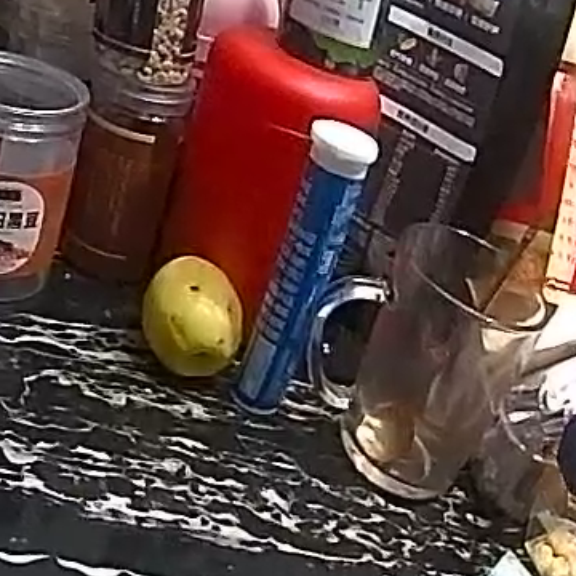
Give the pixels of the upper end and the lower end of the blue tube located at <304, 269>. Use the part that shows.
<347, 124> and <252, 412>
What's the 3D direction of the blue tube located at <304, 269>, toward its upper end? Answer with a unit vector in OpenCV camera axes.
(0.32, -0.84, -0.43)
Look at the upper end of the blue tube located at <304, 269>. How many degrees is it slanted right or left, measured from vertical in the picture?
18° right
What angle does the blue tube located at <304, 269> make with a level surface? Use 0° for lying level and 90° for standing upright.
88°
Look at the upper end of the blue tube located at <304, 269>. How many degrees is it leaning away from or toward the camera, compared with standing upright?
1° away
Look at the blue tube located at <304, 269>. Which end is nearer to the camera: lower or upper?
upper
